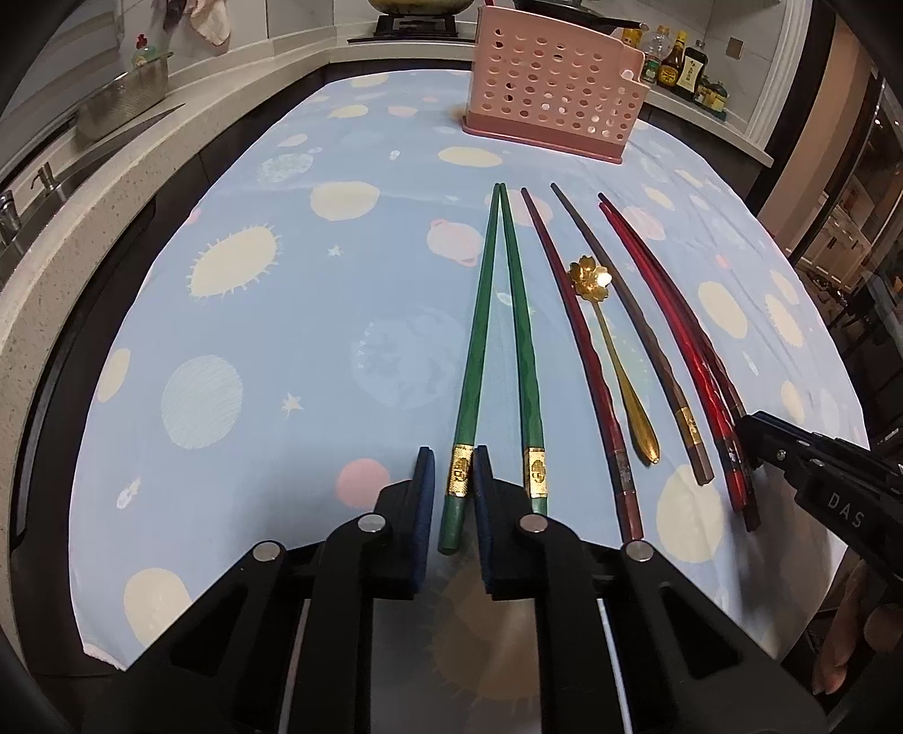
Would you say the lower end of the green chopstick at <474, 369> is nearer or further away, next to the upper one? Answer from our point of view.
nearer
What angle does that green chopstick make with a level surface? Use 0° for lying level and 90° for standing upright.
0 degrees
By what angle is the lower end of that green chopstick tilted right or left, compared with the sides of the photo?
left by 8 degrees
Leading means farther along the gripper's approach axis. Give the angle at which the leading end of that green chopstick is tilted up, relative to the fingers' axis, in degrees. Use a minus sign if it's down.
42
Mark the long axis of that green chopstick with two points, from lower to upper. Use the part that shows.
<447, 554> and <496, 184>
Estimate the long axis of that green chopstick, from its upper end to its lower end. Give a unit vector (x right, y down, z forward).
x=-0.15, y=0.84, z=-0.53
